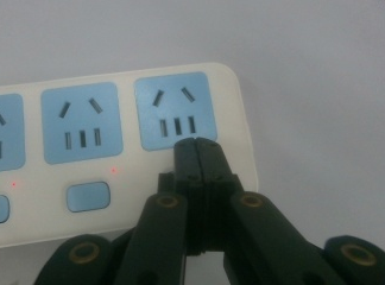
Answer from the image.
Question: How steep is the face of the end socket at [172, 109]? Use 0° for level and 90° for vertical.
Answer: 1°.

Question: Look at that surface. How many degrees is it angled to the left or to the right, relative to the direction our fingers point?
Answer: To the right by 3°.

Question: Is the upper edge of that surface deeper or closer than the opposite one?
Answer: Deeper.

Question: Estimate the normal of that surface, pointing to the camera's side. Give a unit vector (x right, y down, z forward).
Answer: [0.13, -0.18, -0.97]

